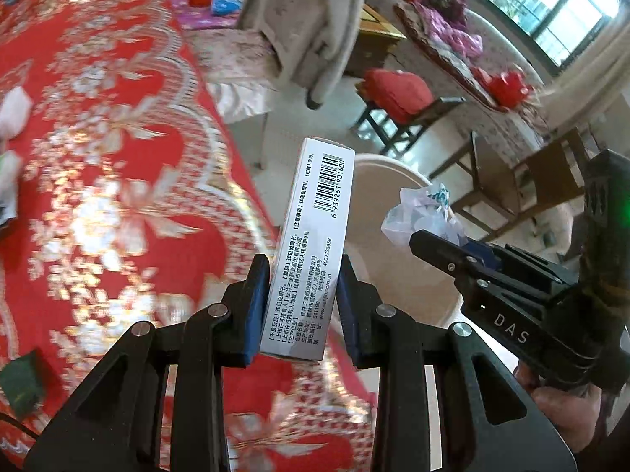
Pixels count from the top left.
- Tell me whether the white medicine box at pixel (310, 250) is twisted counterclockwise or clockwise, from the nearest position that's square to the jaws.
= Clockwise.
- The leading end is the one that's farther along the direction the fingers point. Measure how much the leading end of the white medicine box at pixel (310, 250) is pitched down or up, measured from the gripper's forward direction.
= 52 deg up.
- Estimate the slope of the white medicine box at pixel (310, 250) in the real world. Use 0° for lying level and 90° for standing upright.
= 7 deg.
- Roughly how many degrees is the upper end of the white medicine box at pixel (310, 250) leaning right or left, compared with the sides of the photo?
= 11 deg right.
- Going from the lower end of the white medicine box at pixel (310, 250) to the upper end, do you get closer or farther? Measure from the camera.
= Farther.
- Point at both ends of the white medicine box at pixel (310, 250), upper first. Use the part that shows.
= (329, 140) and (289, 359)
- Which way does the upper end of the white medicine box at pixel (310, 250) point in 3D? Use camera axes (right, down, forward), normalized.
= (0.17, -0.95, 0.26)
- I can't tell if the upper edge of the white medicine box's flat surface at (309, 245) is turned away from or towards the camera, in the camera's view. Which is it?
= Away from the camera.
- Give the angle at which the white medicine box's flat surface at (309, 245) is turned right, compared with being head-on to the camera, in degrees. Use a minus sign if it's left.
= 11
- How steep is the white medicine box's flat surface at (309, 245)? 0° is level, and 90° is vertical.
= 10 deg.
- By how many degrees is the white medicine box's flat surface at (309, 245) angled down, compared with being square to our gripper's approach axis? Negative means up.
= -36
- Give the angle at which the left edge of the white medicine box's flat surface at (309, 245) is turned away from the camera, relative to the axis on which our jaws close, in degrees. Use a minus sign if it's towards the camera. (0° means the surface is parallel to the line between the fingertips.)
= -8
